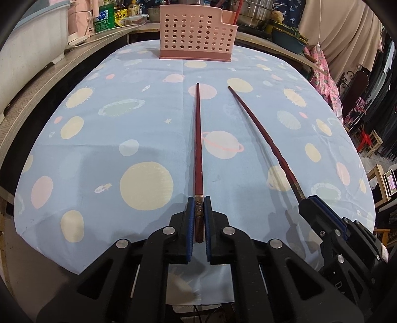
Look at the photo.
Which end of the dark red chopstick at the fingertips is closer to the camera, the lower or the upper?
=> the lower end
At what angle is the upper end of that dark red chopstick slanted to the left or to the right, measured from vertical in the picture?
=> to the left by 1 degree
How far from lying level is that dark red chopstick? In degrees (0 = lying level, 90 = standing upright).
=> 4 degrees
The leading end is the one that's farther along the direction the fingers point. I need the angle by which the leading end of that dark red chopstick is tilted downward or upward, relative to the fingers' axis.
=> upward by 39 degrees
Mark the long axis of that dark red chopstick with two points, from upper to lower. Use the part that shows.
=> (197, 83) and (199, 243)
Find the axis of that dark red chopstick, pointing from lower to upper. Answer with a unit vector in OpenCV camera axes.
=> x=-0.01, y=-0.81, z=0.58
